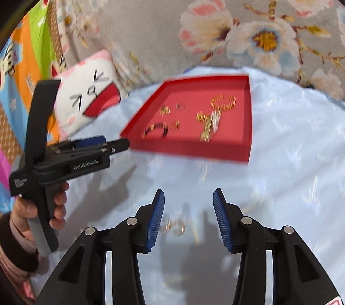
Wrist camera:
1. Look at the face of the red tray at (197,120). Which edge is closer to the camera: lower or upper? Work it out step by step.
Normal (right, down, forward): x=-0.32, y=-0.62, z=-0.72
Result: Lower
